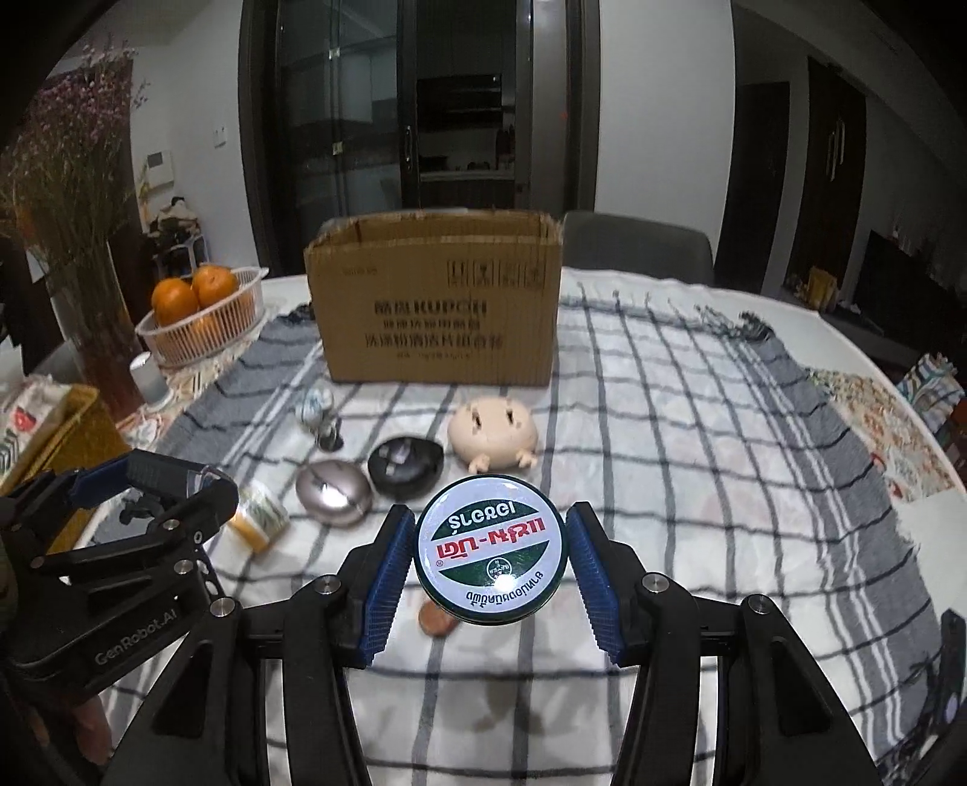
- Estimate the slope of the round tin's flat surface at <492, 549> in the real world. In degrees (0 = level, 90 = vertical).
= 12°
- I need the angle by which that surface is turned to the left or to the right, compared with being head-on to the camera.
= to the left by 1°
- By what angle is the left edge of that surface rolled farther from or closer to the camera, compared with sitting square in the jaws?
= farther from the camera by 1°
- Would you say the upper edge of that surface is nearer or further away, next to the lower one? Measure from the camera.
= further away
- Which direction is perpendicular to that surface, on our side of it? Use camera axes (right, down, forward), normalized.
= x=-0.03, y=-0.66, z=-0.75
